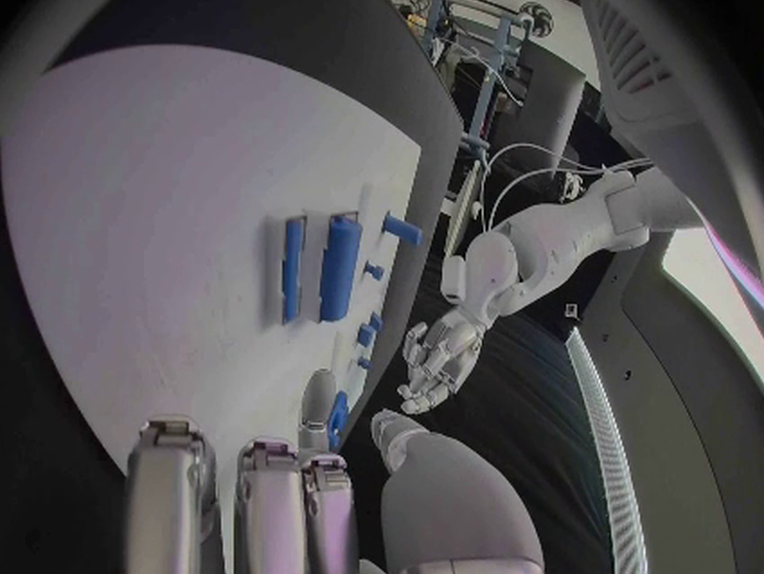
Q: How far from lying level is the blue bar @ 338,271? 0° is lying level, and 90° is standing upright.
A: 3 degrees
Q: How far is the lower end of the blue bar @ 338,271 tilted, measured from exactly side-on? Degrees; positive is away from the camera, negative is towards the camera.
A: 19
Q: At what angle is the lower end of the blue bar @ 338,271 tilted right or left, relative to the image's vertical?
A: left by 11 degrees
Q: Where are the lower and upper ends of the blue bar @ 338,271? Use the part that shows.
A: 328,322 and 348,218
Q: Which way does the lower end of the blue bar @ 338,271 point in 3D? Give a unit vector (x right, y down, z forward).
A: x=-0.31, y=0.90, z=0.32
